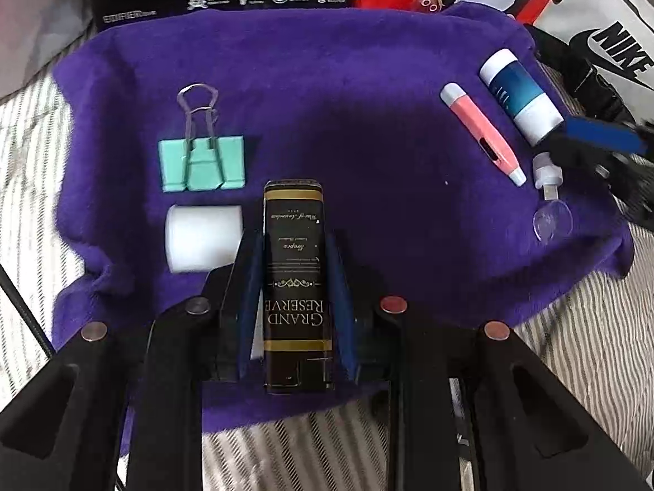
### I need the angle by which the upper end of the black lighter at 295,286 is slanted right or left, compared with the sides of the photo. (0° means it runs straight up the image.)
Left by 3 degrees.

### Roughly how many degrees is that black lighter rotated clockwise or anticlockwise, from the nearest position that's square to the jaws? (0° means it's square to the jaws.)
Anticlockwise by 3 degrees.

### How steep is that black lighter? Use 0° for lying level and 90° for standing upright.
1 degree.

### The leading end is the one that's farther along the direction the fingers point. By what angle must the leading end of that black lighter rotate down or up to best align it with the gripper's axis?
Turn it down by 47 degrees.

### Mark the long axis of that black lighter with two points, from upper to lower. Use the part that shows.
291,179 and 300,392

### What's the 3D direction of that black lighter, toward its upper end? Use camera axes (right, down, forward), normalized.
[-0.07, -0.98, 0.20]

